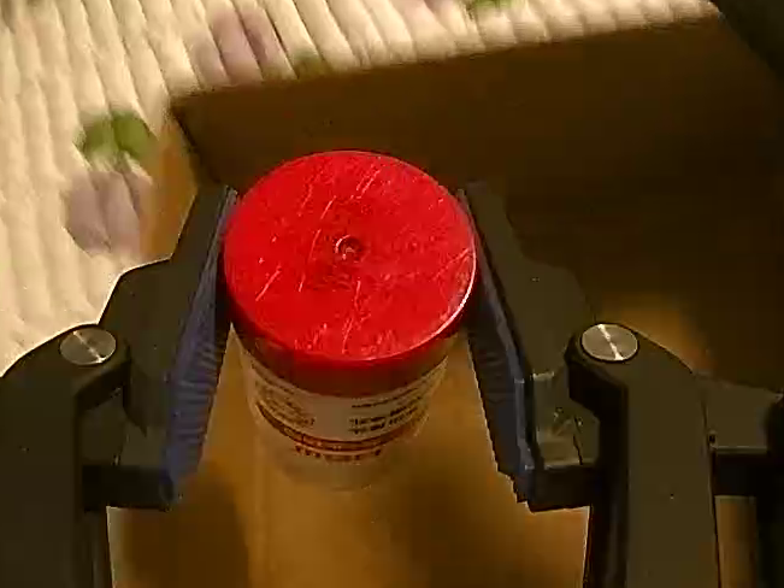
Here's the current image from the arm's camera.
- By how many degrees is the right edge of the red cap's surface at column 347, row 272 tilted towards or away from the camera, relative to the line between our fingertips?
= 1 degree away.
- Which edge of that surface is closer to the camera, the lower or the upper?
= Lower.
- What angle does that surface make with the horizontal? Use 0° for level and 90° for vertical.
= 11 degrees.
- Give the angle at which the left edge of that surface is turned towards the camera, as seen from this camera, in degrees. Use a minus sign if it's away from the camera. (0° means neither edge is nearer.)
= 2
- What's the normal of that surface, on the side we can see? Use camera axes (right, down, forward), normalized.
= [0.07, -0.50, -0.86]
